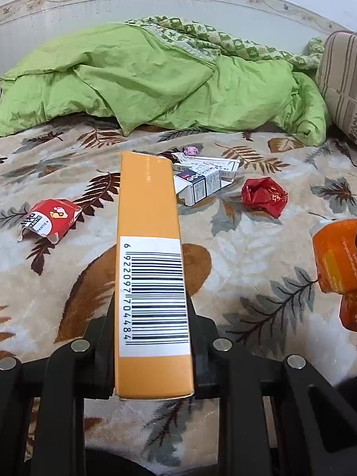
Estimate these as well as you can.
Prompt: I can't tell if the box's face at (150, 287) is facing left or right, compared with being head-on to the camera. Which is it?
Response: right

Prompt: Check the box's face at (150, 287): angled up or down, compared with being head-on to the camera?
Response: up

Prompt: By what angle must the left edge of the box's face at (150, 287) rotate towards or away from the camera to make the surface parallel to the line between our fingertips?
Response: turn it 8° away from the camera

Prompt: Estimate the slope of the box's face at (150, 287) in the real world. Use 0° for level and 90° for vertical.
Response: 21°

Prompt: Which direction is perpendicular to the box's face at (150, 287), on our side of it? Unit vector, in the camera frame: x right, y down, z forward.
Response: [0.25, -0.48, -0.84]

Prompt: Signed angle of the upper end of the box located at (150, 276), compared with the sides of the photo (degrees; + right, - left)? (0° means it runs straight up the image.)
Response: -2

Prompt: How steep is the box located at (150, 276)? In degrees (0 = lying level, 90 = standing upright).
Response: 19°

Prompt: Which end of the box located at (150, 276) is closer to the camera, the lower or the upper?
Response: the lower end

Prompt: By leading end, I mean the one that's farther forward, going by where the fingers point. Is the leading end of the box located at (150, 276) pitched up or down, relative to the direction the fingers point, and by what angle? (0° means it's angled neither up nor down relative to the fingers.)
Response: 45° up

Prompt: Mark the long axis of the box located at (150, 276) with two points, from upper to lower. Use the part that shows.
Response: (146, 151) and (155, 399)

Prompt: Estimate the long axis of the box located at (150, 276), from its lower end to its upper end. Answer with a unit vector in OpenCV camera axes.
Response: [-0.09, -0.87, 0.48]

